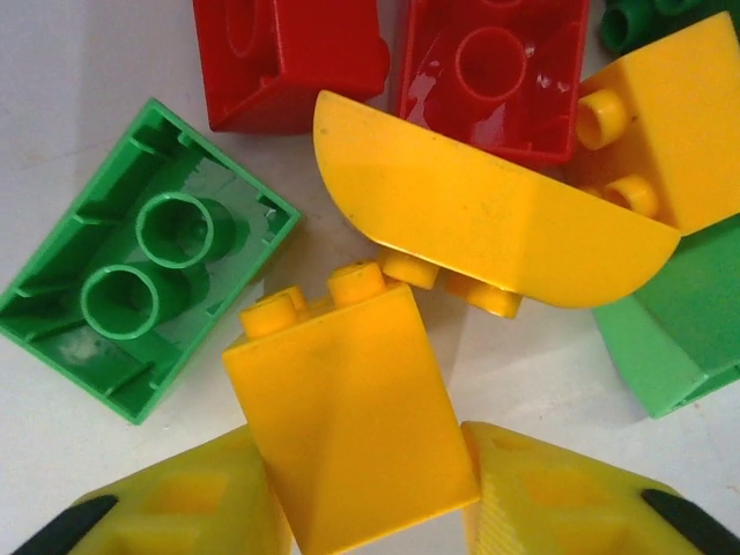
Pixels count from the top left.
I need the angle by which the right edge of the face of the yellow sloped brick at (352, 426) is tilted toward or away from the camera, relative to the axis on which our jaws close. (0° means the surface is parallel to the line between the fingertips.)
2 deg away
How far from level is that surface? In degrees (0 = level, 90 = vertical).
6 deg
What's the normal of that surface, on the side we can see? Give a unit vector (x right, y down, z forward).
[0.01, 0.02, -1.00]
